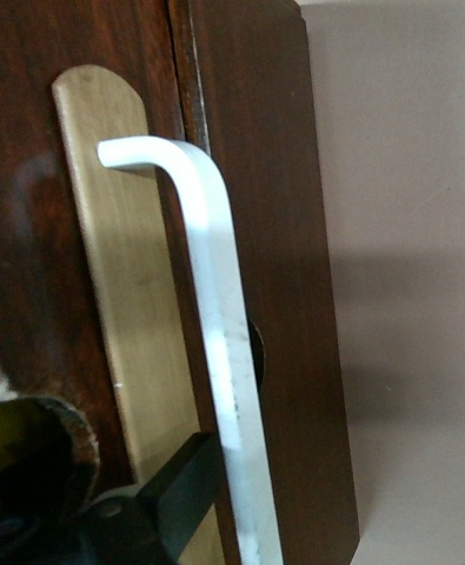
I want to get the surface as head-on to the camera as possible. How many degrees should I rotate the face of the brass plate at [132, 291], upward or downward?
turn it down by 4 degrees

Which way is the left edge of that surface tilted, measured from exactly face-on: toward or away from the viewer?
toward

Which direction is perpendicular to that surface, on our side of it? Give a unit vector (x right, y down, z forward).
(0.81, -0.06, -0.58)

